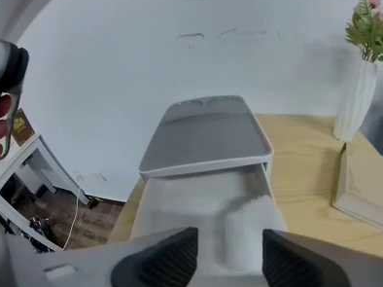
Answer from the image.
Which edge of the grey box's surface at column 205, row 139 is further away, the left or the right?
the left edge
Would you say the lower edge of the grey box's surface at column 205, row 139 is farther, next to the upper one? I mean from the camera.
no
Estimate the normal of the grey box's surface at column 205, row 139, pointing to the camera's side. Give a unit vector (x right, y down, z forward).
(-0.21, -0.79, -0.58)
